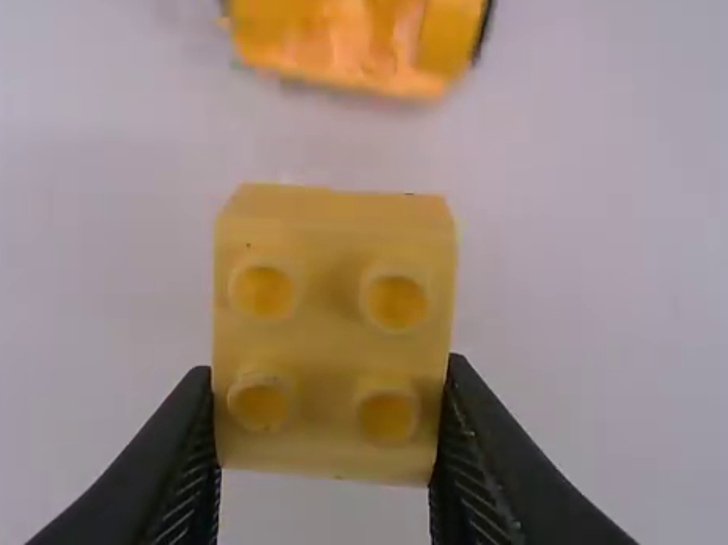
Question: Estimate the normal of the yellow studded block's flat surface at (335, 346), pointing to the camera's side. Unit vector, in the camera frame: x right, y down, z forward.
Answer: [0.01, 0.30, -0.95]

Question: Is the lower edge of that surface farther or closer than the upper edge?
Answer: Farther

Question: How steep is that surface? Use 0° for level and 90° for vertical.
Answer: 7 degrees

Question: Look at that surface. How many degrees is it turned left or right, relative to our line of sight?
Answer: 2 degrees left

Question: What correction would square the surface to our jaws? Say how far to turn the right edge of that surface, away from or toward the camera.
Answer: Turn it 4 degrees away from the camera

